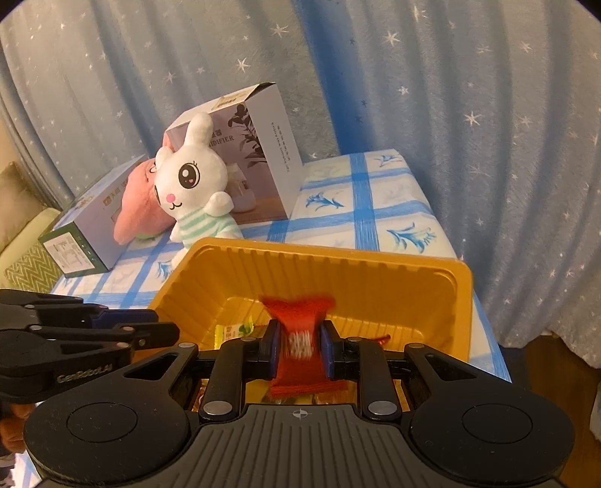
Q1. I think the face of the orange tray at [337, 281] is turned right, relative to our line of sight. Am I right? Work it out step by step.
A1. Normal (right, down, forward): (-0.43, 0.49, -0.76)
Result: Nope.

